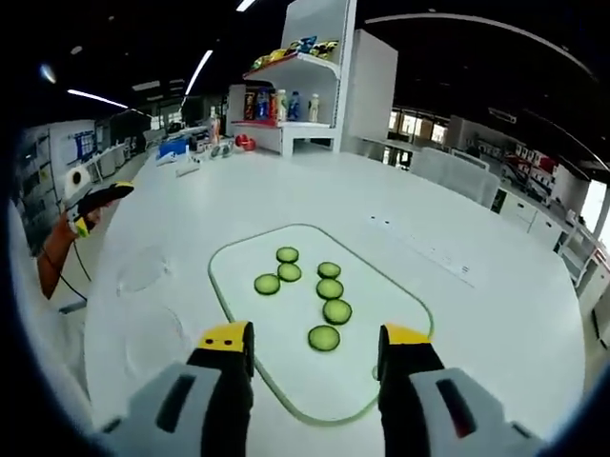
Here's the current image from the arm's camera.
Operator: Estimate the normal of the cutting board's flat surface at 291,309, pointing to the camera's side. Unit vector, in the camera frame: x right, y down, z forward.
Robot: (0.06, -0.84, -0.53)
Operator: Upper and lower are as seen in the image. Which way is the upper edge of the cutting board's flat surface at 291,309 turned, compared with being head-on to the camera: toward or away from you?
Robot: Away from me.
